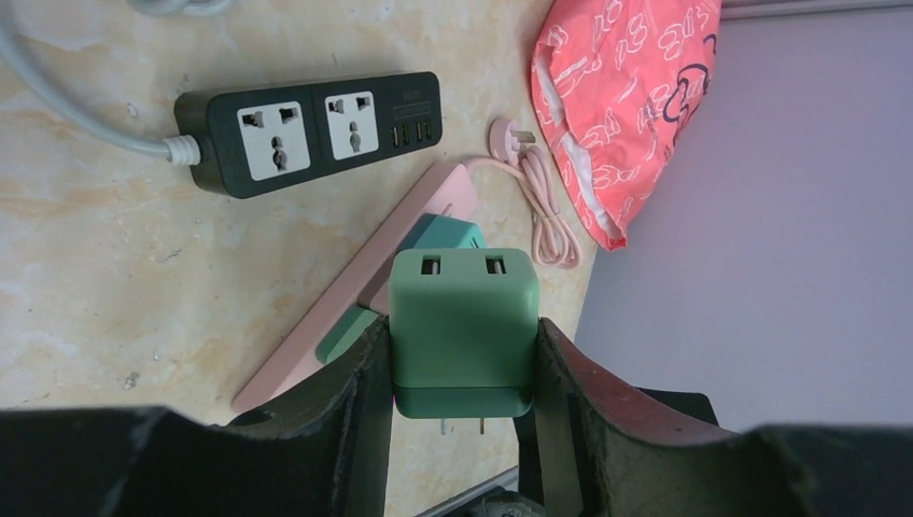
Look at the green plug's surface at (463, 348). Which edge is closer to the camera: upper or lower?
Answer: The upper edge.
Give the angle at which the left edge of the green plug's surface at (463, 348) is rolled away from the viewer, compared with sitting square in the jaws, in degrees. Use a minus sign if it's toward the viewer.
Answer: -2
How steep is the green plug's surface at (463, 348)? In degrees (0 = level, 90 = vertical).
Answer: 51 degrees.
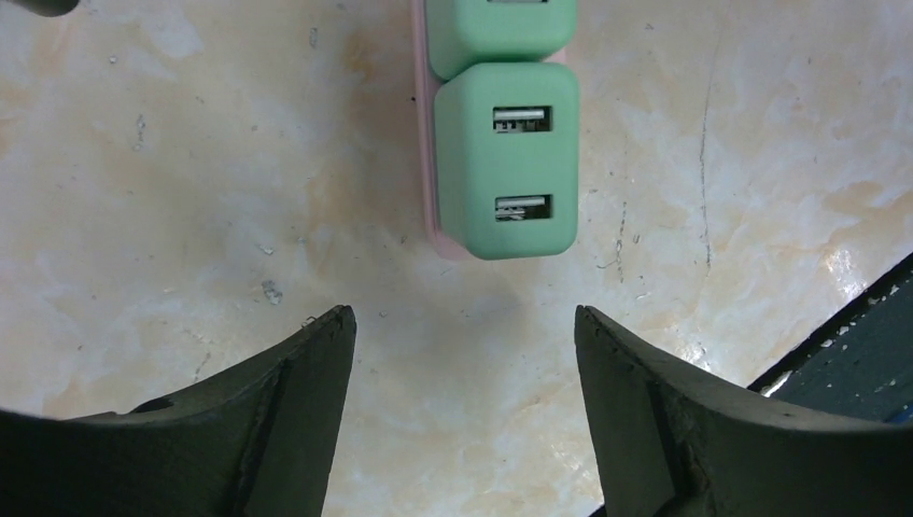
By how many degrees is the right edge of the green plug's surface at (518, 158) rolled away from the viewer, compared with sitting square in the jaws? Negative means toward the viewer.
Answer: 10
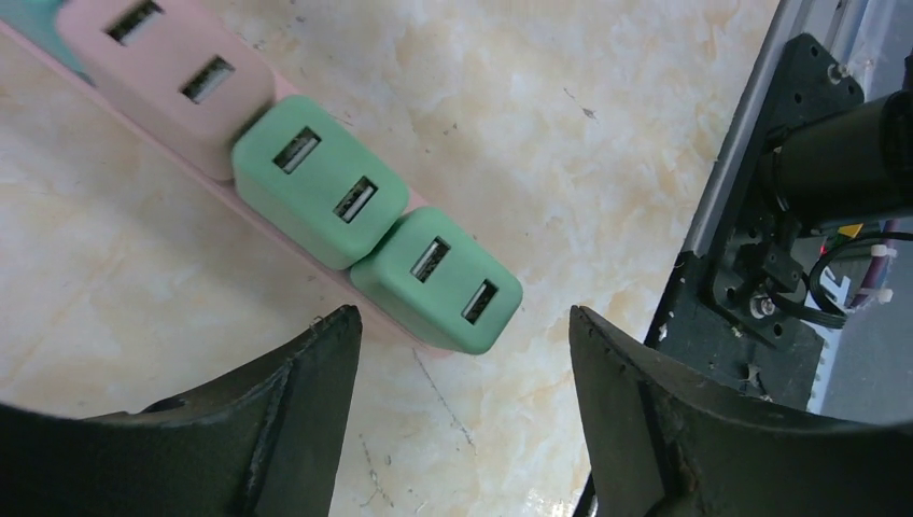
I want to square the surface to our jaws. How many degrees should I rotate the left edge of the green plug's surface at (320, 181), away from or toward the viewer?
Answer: Turn it away from the viewer by 21 degrees.
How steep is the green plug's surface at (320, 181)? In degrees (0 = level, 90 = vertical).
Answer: 2 degrees.
